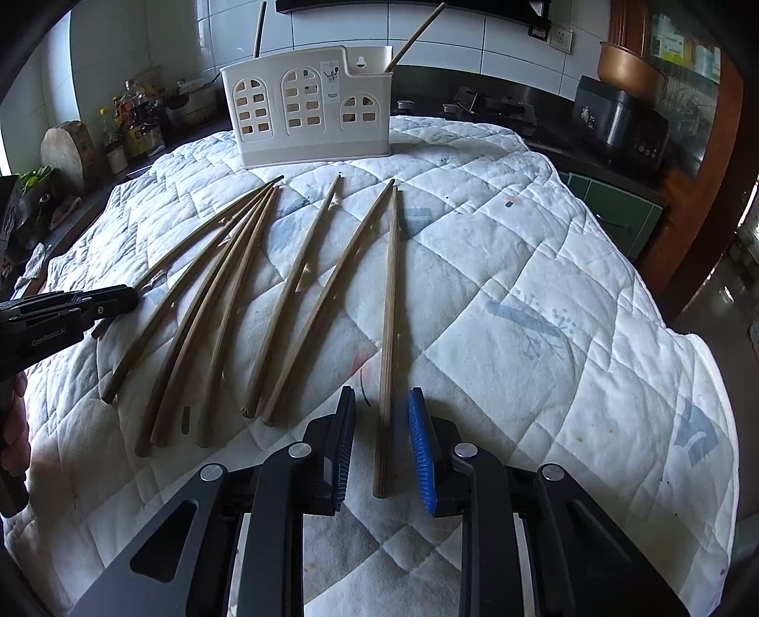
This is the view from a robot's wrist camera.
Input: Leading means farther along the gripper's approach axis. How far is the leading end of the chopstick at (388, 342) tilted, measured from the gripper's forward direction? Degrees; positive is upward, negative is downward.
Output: 38
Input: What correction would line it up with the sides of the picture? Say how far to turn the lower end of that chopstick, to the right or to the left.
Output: turn it right by 3°
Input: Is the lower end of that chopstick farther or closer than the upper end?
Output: closer
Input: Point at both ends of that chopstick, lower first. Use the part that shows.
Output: (379, 498) and (395, 186)
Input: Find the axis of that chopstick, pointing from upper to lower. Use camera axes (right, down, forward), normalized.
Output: [-0.06, 0.76, -0.65]
